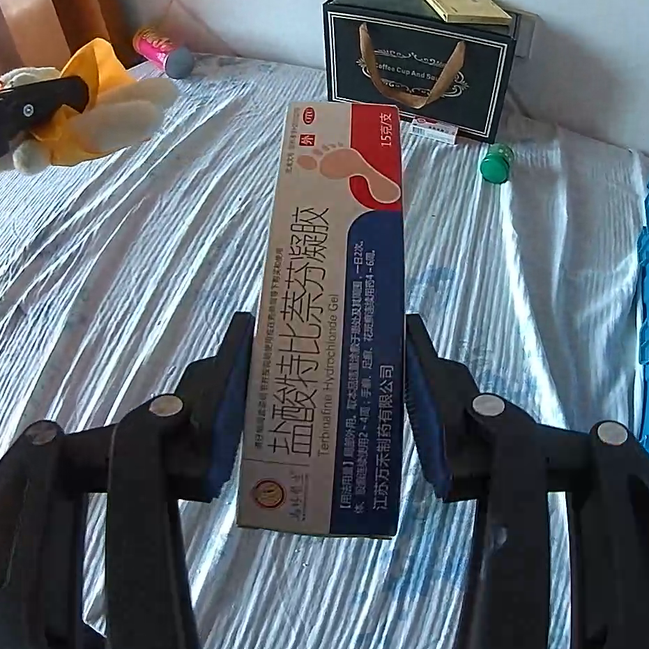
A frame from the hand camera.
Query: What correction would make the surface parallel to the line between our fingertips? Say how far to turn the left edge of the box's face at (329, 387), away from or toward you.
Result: turn it away from me by 1°
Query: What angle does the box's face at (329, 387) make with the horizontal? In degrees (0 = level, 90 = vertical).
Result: 11°
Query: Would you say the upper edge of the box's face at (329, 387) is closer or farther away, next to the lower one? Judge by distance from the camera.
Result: farther away
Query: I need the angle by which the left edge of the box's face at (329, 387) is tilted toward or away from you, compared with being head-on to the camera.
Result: toward by 2°
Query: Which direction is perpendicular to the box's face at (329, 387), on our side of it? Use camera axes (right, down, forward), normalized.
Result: [0.02, -0.29, -0.96]
